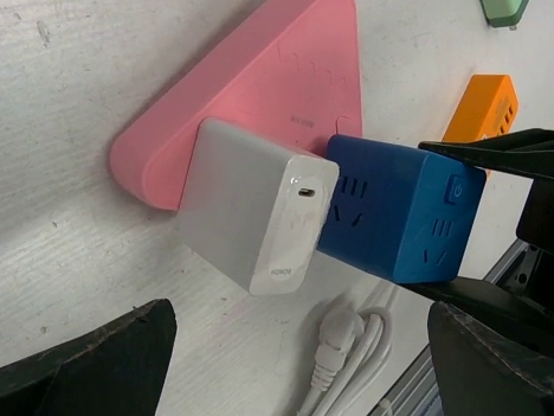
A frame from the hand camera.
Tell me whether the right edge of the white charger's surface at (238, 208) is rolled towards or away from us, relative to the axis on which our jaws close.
Towards us

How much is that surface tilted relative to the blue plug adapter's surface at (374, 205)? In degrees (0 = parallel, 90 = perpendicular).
2 degrees

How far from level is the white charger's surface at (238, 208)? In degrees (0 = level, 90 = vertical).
89 degrees

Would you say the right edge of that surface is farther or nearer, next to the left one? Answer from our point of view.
Nearer

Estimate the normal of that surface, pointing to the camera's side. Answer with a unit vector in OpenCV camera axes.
[-0.71, -0.08, -0.70]

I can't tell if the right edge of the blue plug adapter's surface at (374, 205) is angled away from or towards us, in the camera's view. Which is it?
Towards us

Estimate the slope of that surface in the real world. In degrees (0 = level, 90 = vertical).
90 degrees

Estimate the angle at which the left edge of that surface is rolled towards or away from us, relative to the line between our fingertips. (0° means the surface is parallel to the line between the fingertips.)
41 degrees away from us

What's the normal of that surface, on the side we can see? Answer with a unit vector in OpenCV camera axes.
[-0.73, -0.08, -0.68]

